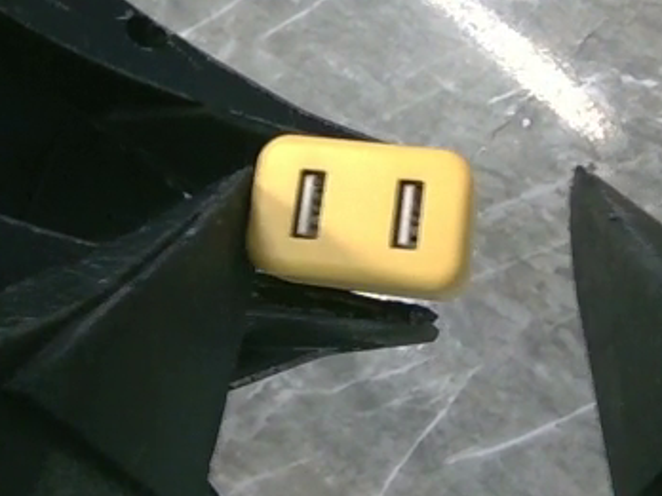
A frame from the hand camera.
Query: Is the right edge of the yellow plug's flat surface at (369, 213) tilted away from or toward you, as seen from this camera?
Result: Toward me
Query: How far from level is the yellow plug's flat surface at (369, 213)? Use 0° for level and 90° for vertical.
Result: 11 degrees
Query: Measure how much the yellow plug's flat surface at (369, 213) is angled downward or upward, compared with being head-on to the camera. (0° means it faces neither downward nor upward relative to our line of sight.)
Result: Upward by 9 degrees
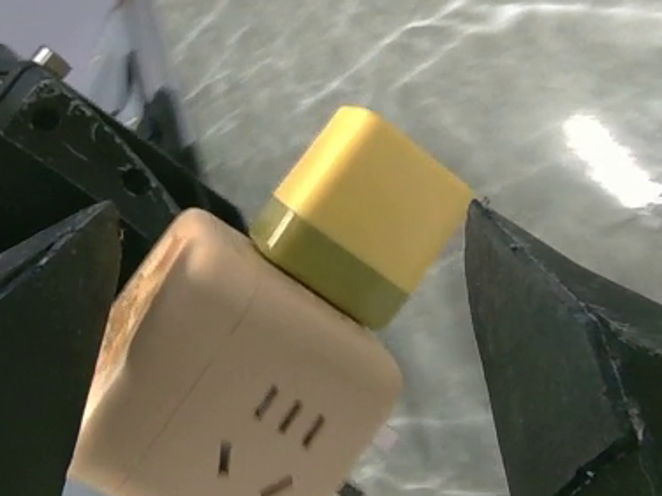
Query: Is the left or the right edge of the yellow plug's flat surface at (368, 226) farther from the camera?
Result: The right edge
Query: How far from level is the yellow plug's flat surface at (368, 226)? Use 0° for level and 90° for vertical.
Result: 72 degrees
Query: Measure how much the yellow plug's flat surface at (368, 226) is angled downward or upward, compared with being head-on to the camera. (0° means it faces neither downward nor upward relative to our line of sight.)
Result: Upward by 3 degrees
